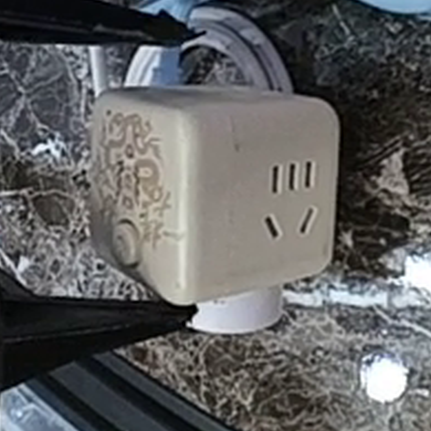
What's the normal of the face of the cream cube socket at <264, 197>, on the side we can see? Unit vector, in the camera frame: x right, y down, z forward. (0.59, 0.22, -0.77)
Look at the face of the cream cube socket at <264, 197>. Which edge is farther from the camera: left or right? right
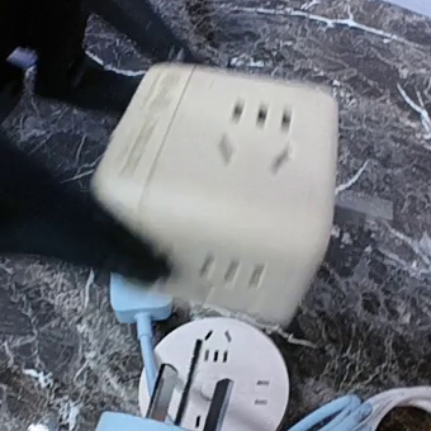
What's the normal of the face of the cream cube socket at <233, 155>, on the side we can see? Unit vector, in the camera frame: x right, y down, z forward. (0.04, -0.54, -0.84)
